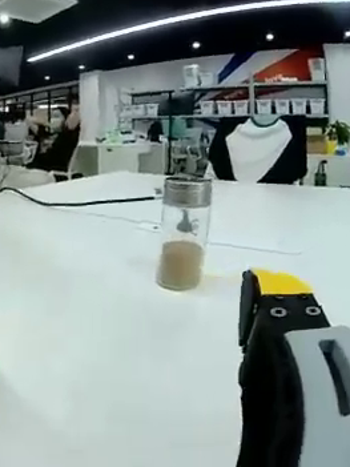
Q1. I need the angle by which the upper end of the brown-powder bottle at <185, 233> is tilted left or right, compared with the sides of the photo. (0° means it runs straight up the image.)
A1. 8° right.

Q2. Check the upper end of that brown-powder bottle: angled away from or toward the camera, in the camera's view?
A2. Toward.

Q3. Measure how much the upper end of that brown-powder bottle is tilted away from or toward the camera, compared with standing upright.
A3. 0°.

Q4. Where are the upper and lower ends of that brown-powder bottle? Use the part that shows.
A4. <191, 176> and <176, 290>

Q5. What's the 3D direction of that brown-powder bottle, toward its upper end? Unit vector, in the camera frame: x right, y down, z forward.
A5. (0.10, -0.94, -0.33)

